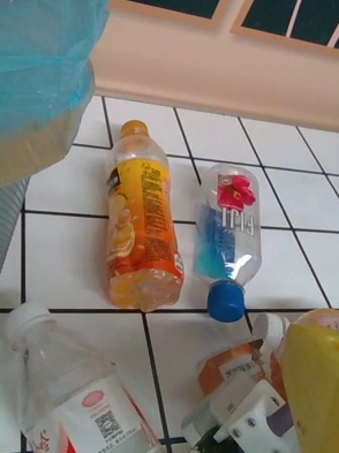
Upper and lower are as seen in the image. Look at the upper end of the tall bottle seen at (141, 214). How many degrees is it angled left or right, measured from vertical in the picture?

Left by 2°.

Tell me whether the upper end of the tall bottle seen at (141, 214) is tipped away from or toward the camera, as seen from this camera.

Away from the camera.

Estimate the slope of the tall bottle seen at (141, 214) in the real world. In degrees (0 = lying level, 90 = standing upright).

2°.

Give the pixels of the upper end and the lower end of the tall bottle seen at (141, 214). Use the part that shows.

(137, 120) and (145, 311)

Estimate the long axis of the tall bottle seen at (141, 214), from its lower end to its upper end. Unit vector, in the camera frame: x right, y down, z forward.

(-0.07, -0.80, 0.60)

